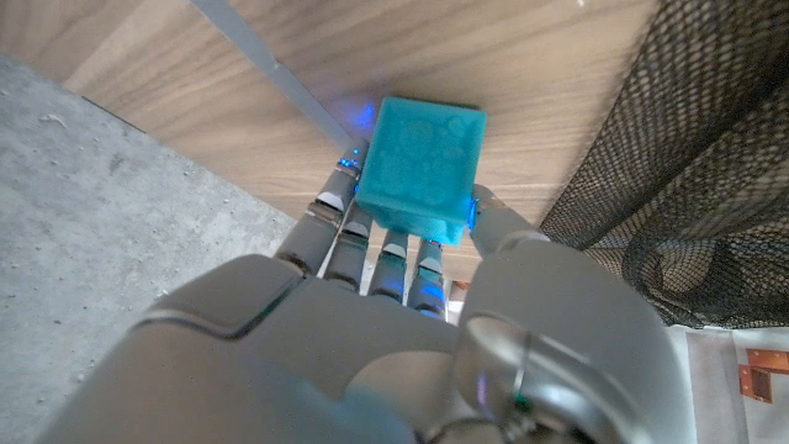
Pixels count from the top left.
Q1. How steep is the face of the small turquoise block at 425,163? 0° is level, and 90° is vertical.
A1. 82 degrees

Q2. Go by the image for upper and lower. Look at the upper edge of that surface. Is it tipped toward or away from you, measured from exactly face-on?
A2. Away

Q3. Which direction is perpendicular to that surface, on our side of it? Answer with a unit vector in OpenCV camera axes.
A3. (-0.12, -0.24, -0.96)

